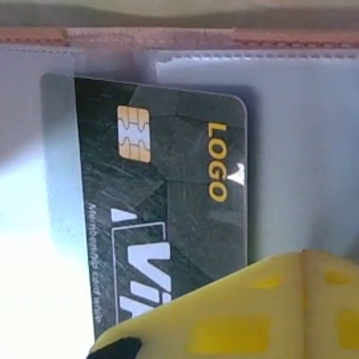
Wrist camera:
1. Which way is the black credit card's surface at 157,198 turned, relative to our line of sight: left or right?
Left
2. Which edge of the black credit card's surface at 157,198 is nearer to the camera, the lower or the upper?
Upper
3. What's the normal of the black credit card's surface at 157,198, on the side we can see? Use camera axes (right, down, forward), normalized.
(-0.59, 0.30, -0.75)
